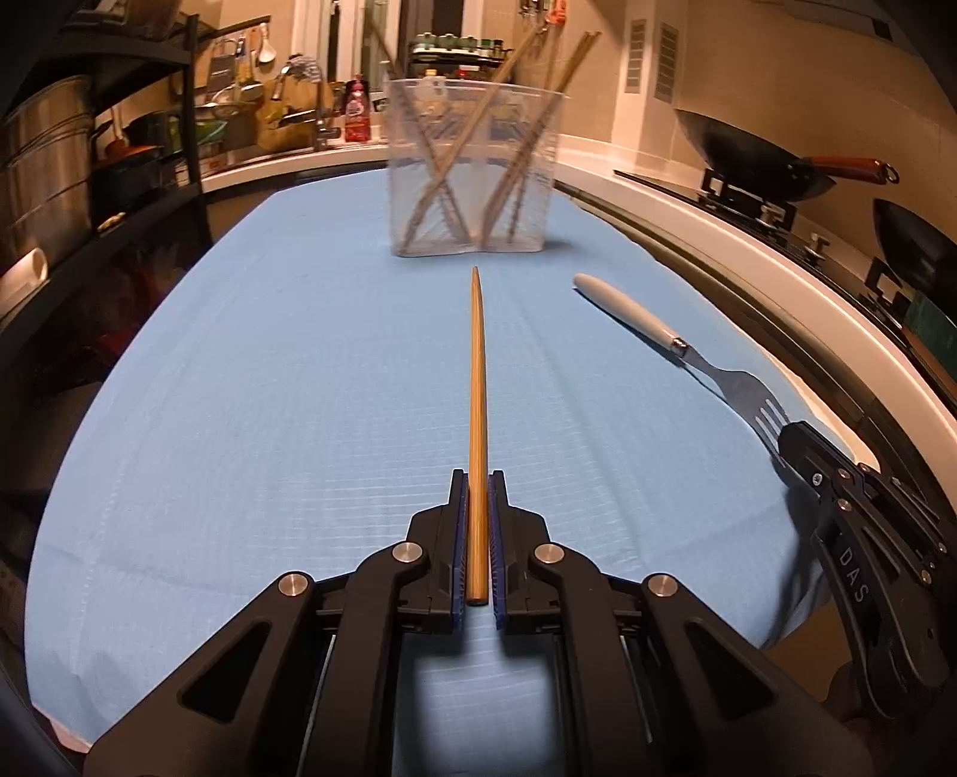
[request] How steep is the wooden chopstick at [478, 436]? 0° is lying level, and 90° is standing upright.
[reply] 2 degrees
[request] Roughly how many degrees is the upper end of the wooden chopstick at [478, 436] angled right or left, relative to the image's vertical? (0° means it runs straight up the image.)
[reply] 0 degrees
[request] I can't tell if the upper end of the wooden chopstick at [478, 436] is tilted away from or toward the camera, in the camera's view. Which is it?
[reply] away from the camera
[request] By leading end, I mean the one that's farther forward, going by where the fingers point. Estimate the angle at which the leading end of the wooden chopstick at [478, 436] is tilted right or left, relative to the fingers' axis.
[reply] 0 degrees
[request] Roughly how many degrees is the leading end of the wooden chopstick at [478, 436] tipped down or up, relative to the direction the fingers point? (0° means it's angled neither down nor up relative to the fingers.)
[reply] 24 degrees up
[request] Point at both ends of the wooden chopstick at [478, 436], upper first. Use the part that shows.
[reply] [477, 266] and [478, 605]
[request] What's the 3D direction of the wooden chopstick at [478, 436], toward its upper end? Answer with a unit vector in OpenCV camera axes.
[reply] x=0.00, y=-0.64, z=0.77
